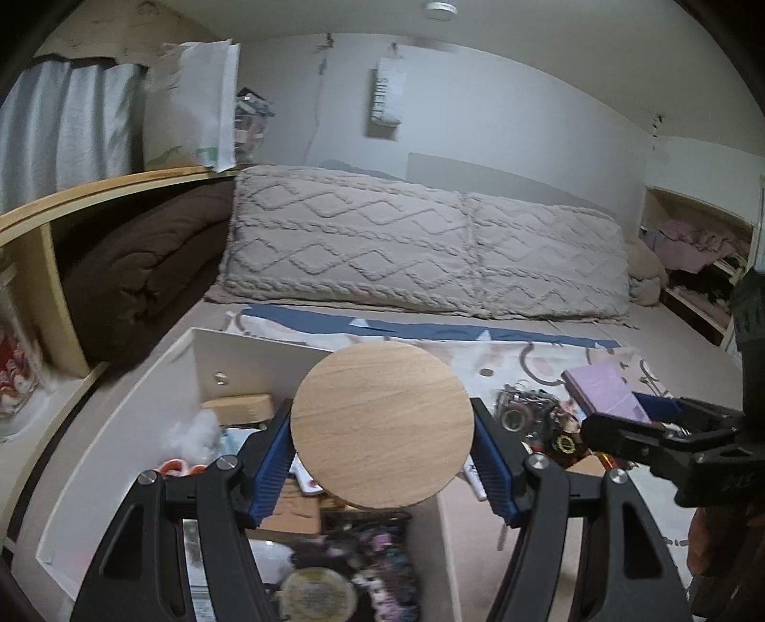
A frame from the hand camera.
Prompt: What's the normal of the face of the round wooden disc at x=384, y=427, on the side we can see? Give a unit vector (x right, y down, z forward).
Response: x=0.07, y=-0.65, z=-0.76

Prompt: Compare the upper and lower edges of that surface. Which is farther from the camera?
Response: Upper.

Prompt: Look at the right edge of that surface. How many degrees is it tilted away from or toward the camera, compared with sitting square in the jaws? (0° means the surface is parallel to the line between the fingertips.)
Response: 3° away.

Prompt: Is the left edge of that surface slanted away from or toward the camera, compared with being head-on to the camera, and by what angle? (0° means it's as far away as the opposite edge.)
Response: 5° toward.

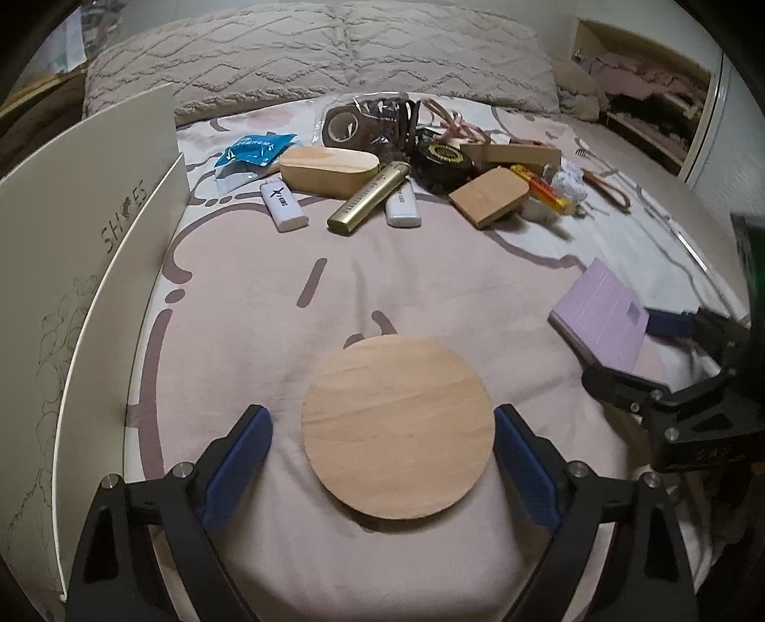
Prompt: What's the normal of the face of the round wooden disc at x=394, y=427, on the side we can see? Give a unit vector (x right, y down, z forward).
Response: x=0.07, y=-0.56, z=-0.82

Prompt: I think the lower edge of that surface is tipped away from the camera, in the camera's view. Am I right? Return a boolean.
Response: False

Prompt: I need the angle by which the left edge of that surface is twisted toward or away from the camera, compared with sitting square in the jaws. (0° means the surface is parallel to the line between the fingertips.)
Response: 3° toward.

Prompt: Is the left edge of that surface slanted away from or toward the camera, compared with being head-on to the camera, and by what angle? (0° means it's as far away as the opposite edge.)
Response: 6° toward.

